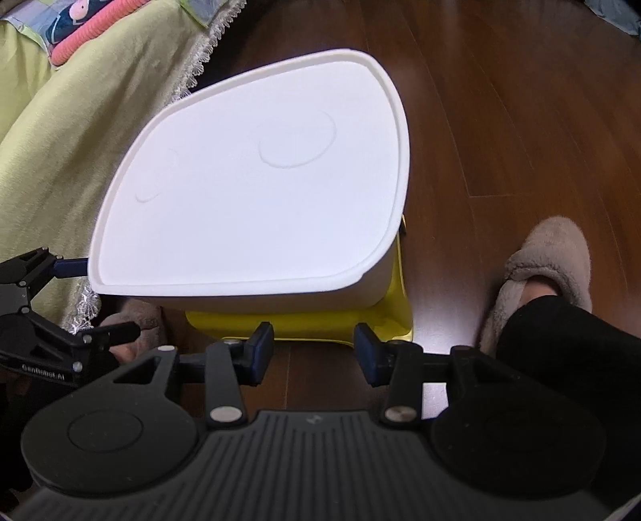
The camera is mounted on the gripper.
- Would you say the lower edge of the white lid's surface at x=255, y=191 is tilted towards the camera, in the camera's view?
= yes
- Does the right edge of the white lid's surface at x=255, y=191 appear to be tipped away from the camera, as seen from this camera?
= no
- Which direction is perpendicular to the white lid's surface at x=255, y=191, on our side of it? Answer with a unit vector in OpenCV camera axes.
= x=-0.30, y=-0.36, z=-0.88
